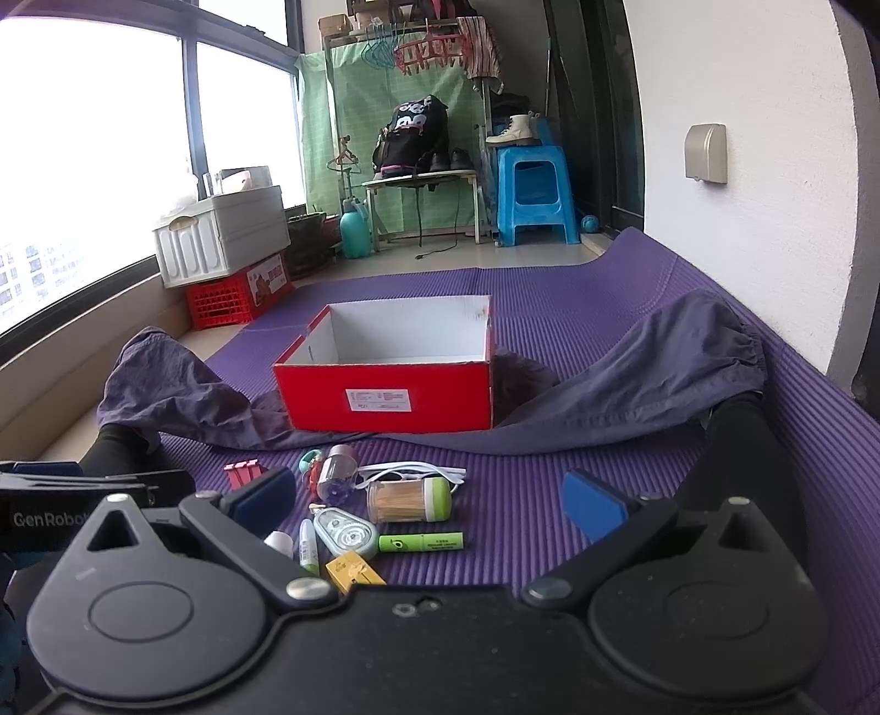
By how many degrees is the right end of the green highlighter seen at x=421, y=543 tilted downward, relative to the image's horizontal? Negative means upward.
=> -2
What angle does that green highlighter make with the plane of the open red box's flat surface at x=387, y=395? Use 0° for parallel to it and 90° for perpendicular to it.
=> 7°
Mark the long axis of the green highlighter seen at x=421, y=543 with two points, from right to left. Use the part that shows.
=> x=464, y=541 and x=377, y=544
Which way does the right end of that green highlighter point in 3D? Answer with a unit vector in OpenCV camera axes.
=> (0.99, -0.10, -0.06)
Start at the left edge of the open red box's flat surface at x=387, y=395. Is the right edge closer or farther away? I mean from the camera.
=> Closer
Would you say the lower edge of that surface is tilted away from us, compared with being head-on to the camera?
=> Yep
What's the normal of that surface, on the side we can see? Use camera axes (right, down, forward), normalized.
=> (-0.13, 0.53, -0.84)
